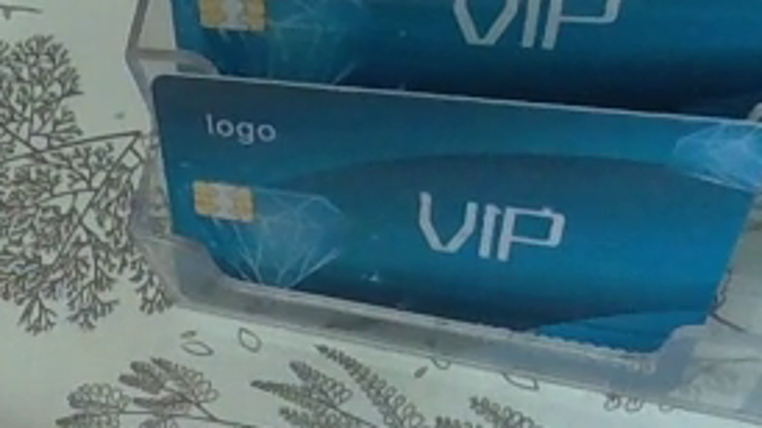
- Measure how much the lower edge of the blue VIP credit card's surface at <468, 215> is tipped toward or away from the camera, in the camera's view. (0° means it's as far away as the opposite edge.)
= 43° away
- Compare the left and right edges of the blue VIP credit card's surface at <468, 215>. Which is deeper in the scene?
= left
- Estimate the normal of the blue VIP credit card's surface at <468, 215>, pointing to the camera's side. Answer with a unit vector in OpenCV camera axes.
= [-0.27, 0.66, -0.70]
